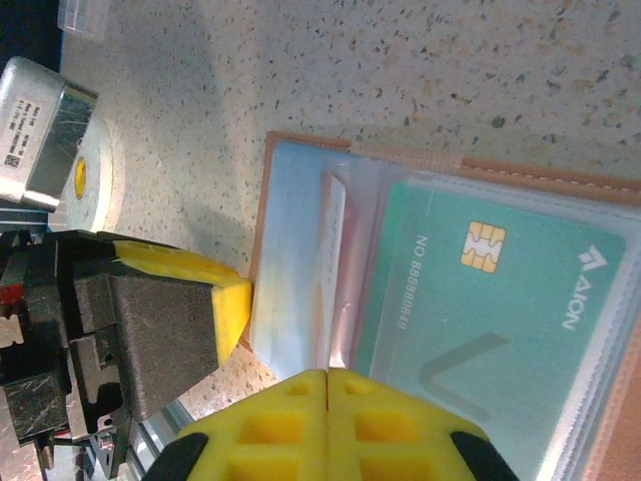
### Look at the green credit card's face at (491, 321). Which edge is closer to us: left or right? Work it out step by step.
Normal (right, down, forward): x=-0.71, y=0.02, z=-0.70
Result: right

